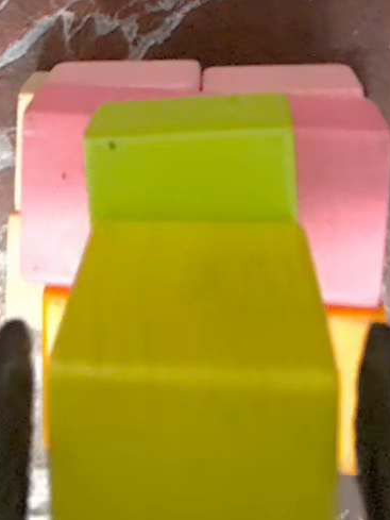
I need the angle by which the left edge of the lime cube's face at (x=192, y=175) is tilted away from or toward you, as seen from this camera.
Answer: 2 degrees away
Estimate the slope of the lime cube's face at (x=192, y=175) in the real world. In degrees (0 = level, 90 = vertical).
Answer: 1 degree
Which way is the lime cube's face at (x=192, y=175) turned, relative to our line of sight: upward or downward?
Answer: down
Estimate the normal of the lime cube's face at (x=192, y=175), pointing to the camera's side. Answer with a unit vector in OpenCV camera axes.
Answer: [-0.03, 0.49, -0.87]
